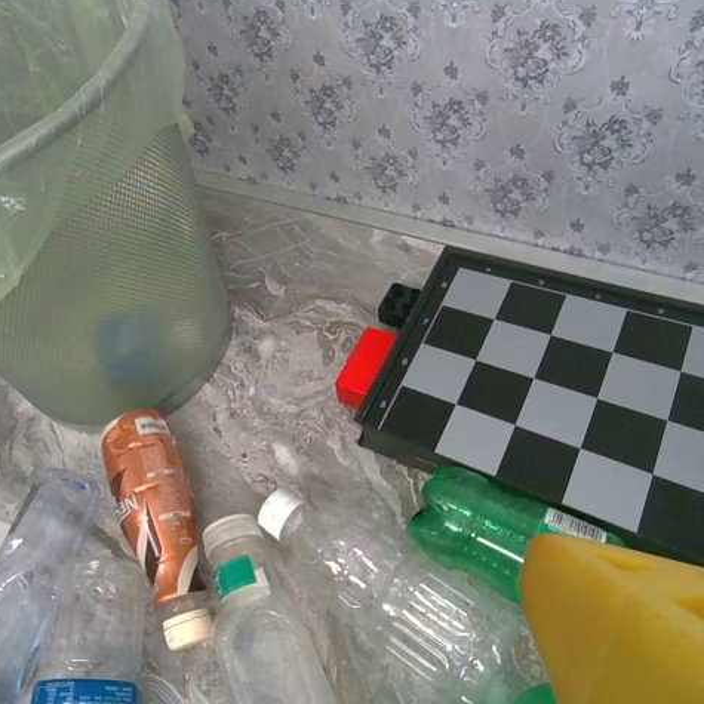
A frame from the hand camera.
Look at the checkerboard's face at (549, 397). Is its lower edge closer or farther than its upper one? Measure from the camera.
Closer
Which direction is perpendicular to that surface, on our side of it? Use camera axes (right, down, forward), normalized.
x=-0.08, y=-0.56, z=-0.83
